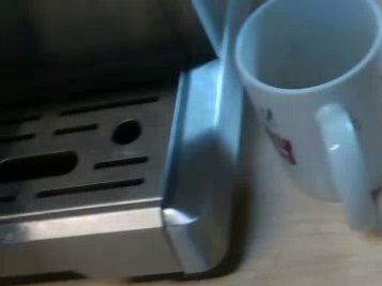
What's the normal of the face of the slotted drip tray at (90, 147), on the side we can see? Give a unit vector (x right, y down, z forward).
(-0.38, -0.65, -0.66)
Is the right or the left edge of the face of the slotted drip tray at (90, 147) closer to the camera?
the right edge
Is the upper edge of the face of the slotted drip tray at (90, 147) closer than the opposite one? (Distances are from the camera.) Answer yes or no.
no
